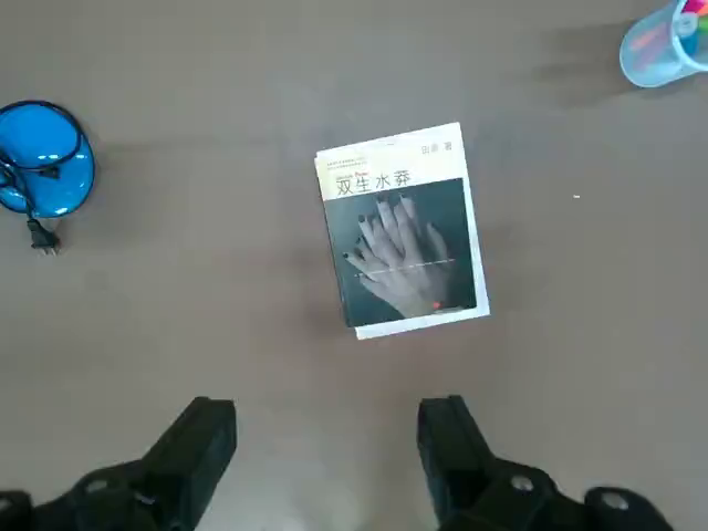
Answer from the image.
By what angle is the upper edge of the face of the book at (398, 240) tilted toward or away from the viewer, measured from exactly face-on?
8° toward the viewer.

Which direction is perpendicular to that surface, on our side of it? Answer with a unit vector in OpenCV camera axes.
(-0.04, 0.19, -0.98)

